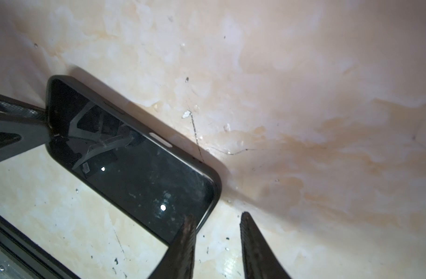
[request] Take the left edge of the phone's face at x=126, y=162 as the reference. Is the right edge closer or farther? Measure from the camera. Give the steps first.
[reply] Normal (right, down, forward): x=-0.28, y=0.27, z=-0.92
Result: closer
